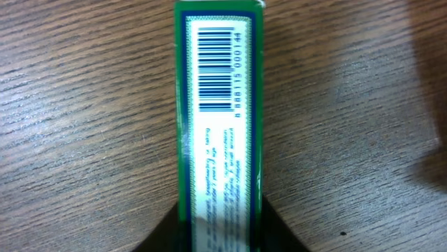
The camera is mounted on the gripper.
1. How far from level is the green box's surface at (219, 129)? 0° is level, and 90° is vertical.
7 degrees.
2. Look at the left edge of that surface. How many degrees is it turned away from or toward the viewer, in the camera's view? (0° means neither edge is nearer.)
Away by 1 degree.
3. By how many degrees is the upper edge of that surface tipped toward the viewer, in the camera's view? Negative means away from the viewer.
7
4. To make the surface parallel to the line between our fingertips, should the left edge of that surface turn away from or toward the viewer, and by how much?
0 degrees.
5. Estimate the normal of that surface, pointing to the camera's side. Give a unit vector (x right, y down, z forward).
x=0.01, y=0.11, z=-0.99
